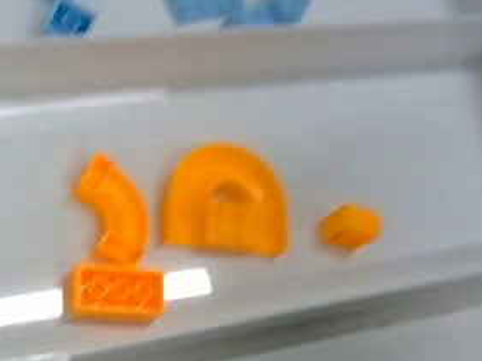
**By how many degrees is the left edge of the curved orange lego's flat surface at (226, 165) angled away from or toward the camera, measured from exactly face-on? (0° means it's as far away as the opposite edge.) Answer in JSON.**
{"direction": "toward", "degrees": 28}

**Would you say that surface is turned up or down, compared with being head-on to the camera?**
Up

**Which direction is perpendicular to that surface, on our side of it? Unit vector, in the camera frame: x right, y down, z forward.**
[0.46, -0.30, -0.84]

